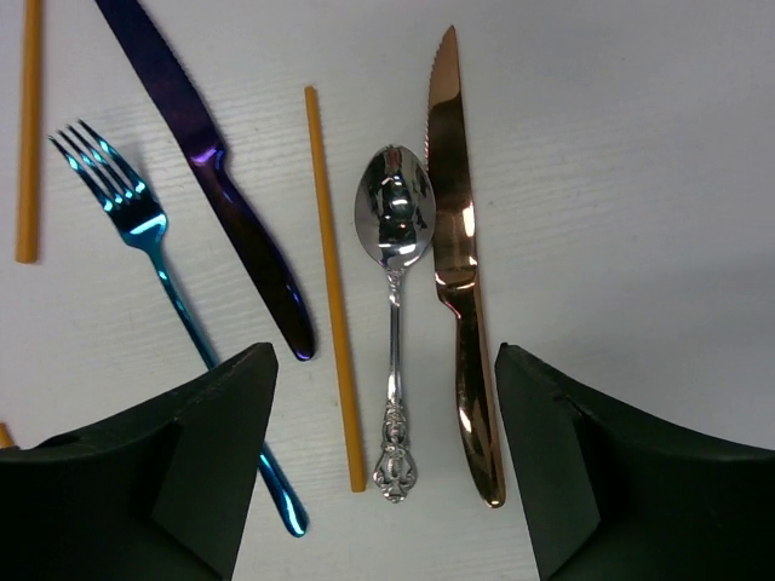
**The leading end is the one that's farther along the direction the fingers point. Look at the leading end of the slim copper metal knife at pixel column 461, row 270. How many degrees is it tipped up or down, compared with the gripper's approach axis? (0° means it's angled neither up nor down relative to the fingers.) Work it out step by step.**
Ends: upper column 434, row 29; lower column 485, row 508
Axis, lower to upper (right, down, forward): [-0.12, -0.99, -0.11]
Fingers: [0.00, -0.76, 0.65]
Result: 47° up.

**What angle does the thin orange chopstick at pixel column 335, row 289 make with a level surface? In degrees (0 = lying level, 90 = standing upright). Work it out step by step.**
Ends: upper column 309, row 85; lower column 361, row 492
Axis, lower to upper (right, down, forward): [-0.11, -0.99, -0.11]
Up: [-0.04, 0.12, -0.99]
Result: 0°.

